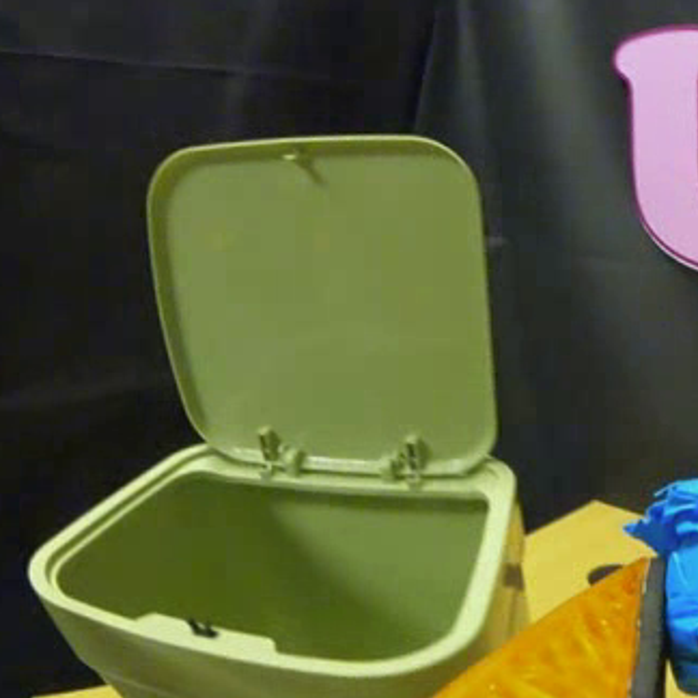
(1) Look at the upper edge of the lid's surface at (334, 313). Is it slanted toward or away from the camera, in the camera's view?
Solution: Toward.
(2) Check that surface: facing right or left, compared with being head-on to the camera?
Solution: Left.
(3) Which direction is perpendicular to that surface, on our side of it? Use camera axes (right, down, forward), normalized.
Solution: x=-0.36, y=0.32, z=-0.88
